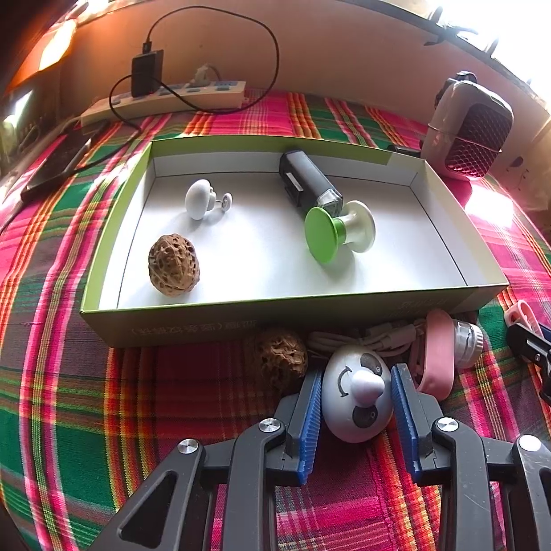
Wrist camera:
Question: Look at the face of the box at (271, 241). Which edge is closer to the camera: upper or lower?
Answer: The lower edge.

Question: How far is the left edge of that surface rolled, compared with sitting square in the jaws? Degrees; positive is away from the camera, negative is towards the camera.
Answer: -18

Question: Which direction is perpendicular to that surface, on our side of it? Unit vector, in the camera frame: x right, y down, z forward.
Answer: (0.09, -0.59, -0.80)

